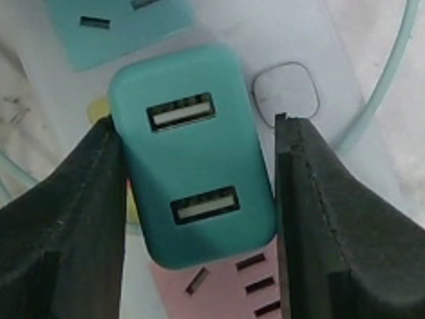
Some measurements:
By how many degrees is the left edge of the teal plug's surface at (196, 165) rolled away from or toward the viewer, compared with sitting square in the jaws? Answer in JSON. {"direction": "toward", "degrees": 3}
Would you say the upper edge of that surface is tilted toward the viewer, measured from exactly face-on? Yes
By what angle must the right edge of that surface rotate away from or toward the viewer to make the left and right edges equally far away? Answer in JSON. {"turn": "away", "degrees": 1}
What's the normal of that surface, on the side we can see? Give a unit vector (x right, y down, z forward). [0.00, 0.13, -0.99]
